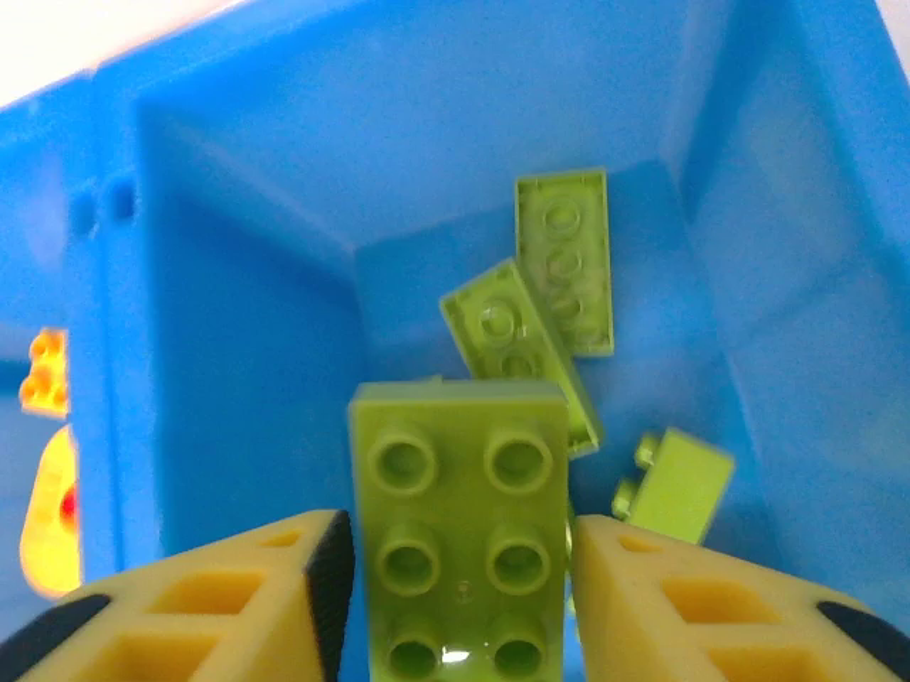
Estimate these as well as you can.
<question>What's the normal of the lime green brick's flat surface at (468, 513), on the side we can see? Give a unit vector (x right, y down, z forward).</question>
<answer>x=-0.04, y=0.16, z=-0.99</answer>
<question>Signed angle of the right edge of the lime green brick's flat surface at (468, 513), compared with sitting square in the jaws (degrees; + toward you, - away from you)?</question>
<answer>2</answer>
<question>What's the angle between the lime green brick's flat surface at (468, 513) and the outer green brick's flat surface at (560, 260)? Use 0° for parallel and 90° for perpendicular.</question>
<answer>22 degrees.</answer>
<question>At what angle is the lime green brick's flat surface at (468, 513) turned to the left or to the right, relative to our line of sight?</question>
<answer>To the left by 1 degree.</answer>
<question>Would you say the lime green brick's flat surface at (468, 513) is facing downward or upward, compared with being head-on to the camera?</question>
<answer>Downward.</answer>
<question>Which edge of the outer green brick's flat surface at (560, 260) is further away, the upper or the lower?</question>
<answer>The upper edge.</answer>
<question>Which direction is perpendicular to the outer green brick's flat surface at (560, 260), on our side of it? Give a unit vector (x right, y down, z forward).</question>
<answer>x=-0.25, y=-0.16, z=-0.96</answer>
